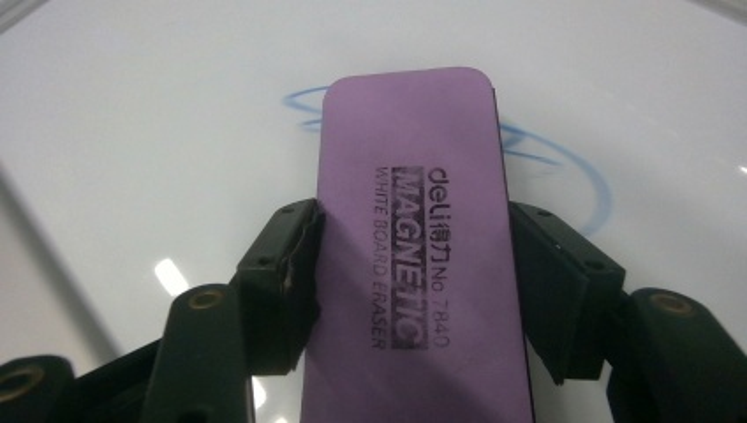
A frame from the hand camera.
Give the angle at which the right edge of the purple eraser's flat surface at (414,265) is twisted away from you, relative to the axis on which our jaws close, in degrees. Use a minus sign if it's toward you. -7
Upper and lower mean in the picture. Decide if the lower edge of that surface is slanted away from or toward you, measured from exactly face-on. toward me
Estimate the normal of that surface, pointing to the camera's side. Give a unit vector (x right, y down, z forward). x=-0.11, y=-0.31, z=-0.94
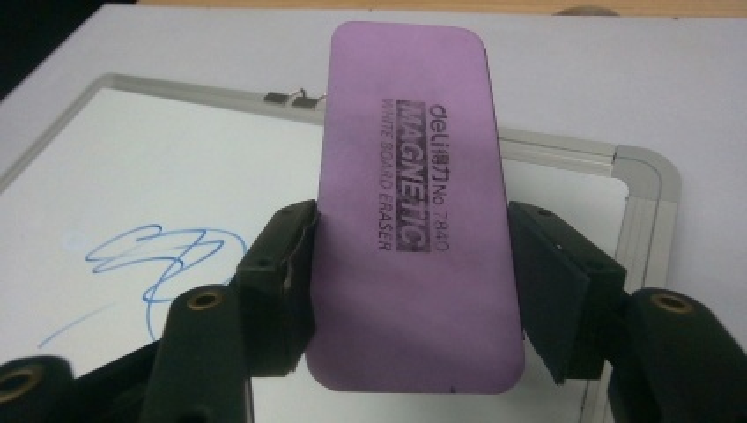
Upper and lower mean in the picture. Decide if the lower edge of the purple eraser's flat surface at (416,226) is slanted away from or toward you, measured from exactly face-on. toward me
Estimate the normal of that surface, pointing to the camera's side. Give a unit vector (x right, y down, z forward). x=0.00, y=-0.33, z=-0.94
